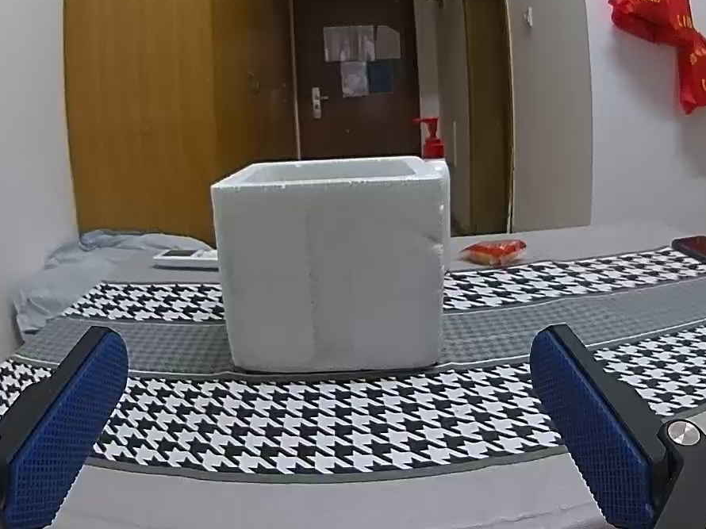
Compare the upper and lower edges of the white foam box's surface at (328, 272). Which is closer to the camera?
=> Upper.
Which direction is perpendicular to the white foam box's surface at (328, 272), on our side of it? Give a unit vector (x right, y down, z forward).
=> (0.01, 0.31, -0.95)
